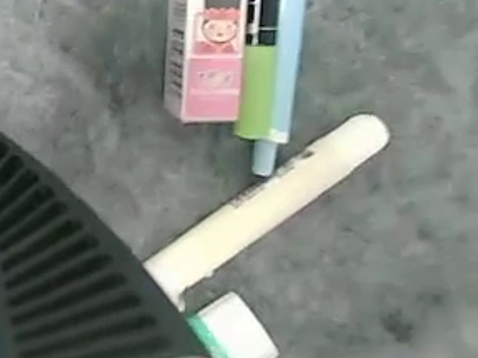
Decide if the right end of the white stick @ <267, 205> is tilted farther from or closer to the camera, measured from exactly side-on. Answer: farther from the camera
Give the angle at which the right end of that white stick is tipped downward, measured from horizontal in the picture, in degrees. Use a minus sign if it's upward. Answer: -35
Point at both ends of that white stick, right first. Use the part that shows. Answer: <383, 123> and <157, 283>
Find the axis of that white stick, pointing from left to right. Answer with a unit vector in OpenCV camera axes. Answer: [0.78, -0.60, 0.18]
